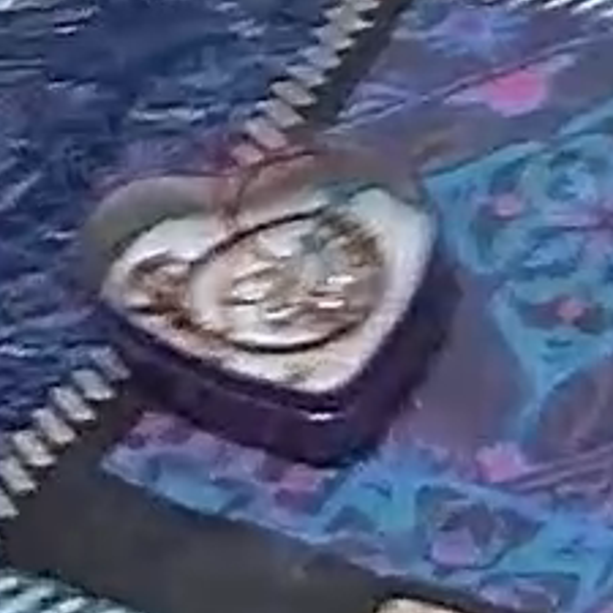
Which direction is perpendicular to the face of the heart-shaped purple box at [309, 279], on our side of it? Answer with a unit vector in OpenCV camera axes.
(-0.12, -0.56, -0.82)

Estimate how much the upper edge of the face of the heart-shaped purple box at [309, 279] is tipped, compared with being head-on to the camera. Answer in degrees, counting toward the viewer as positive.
-35

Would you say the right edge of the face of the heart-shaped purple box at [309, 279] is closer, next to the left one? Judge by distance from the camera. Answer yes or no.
yes

